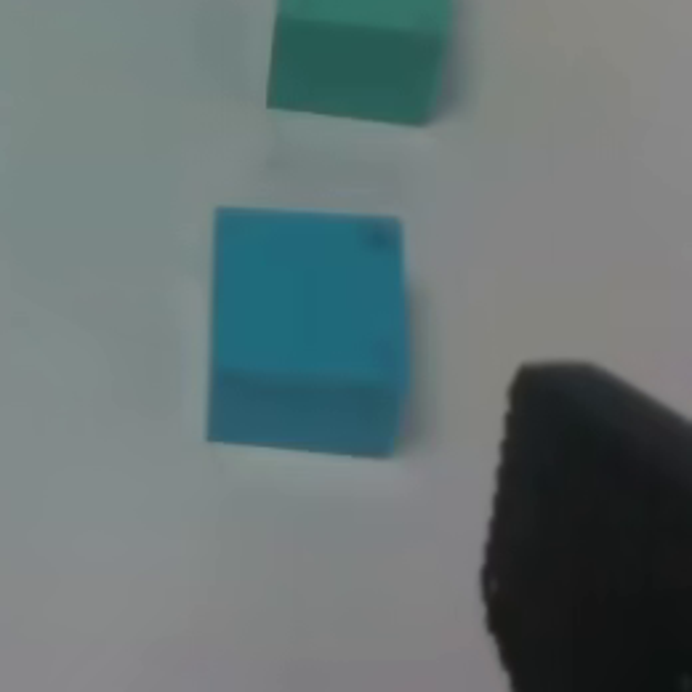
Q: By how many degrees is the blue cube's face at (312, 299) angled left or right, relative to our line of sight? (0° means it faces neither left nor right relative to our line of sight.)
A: 6 degrees right
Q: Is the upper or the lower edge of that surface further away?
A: upper
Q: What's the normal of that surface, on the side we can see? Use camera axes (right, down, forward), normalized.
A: [0.12, -0.40, -0.91]
